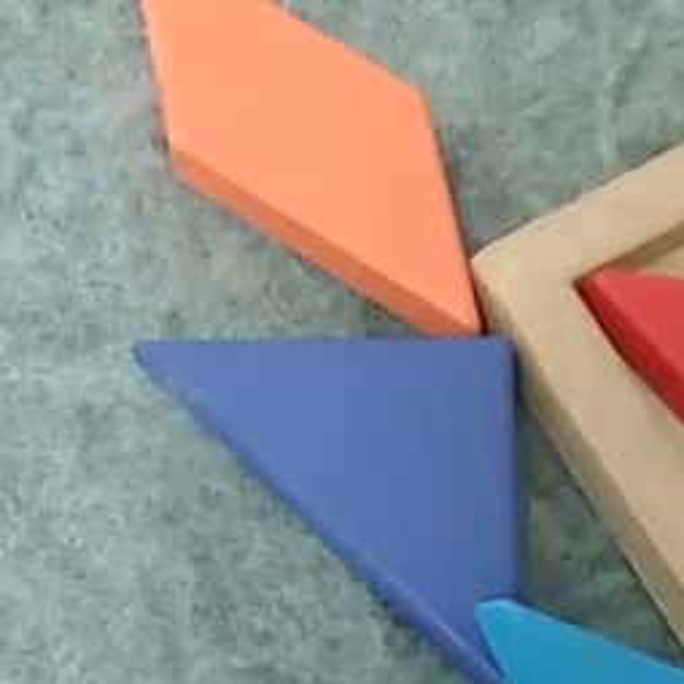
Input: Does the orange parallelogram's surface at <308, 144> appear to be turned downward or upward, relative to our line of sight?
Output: up
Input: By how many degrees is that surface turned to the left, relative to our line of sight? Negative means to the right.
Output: -2
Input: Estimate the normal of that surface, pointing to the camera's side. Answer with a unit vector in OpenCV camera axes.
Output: [0.06, -0.46, -0.89]
